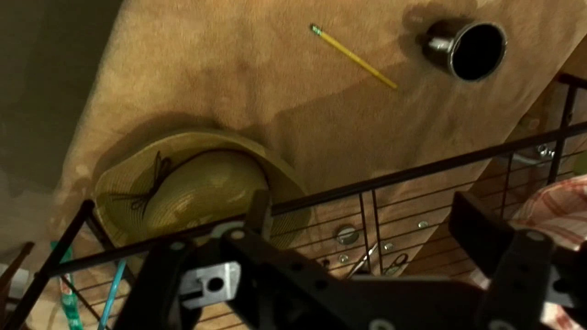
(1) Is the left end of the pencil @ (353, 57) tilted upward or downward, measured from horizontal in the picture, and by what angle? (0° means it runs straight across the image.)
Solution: 36 deg up
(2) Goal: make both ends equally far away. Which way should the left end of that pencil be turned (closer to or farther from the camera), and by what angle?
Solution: turn it 24 deg farther from the camera
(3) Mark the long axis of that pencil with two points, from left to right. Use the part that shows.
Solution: (310, 25) and (396, 88)
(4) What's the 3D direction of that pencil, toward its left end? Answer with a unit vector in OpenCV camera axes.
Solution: [-0.82, -0.41, -0.40]
